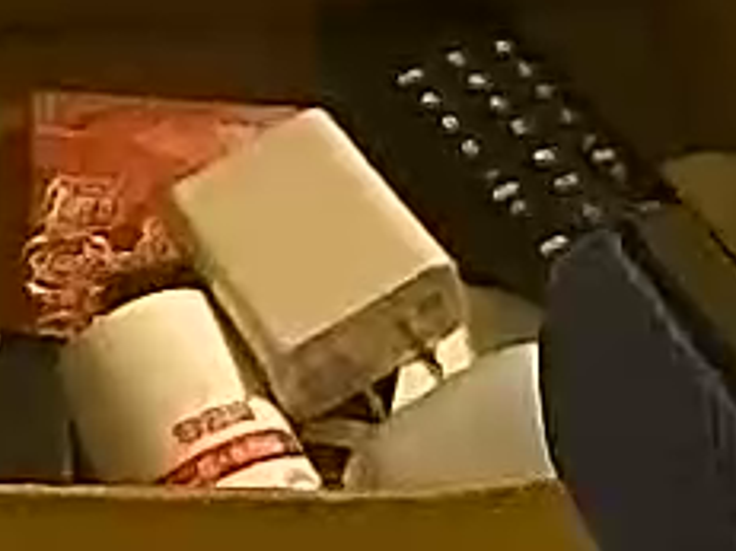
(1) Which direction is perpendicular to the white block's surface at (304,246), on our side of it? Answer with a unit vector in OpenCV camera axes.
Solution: [-0.18, -0.60, -0.78]
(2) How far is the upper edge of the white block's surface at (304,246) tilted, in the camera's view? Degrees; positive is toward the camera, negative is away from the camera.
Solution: -39
